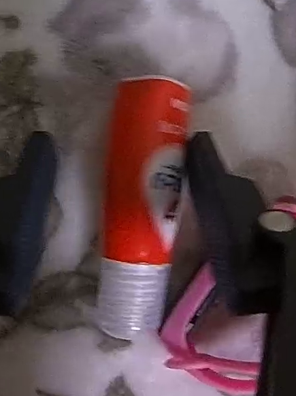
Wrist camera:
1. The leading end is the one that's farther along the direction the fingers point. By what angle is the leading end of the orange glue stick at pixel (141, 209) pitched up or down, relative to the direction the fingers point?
57° up.
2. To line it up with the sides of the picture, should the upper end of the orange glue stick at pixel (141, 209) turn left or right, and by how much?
Turn it 6° left.
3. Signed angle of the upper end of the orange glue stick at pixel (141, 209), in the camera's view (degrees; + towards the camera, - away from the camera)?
6
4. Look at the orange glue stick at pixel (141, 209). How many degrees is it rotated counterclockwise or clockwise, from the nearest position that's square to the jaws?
7° clockwise.
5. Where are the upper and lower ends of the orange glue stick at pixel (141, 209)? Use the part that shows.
(154, 76) and (125, 339)
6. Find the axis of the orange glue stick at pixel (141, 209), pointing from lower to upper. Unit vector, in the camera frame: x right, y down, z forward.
x=0.10, y=-0.99, z=-0.07
